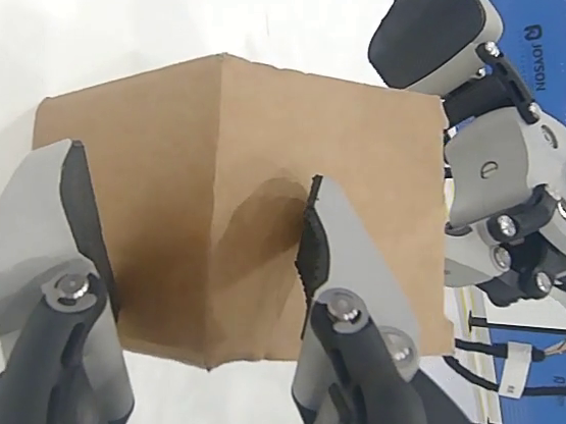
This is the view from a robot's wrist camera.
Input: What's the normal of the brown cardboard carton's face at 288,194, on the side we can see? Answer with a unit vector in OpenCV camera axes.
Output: x=0.57, y=-0.03, z=-0.82
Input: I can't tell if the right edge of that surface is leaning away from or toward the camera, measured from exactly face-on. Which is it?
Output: away
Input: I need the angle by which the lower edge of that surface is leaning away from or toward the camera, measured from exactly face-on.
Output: toward by 5°
